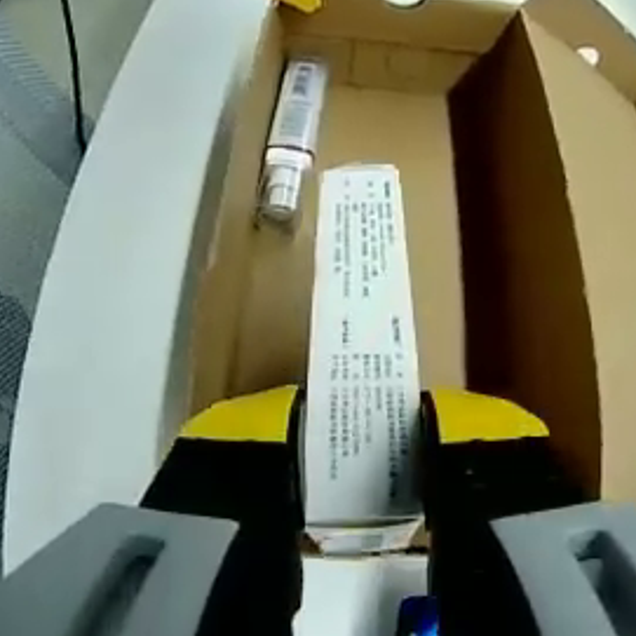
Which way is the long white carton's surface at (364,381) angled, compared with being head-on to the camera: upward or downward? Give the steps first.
Normal (right, down, forward): (-0.08, -0.44, -0.89)
Result: upward
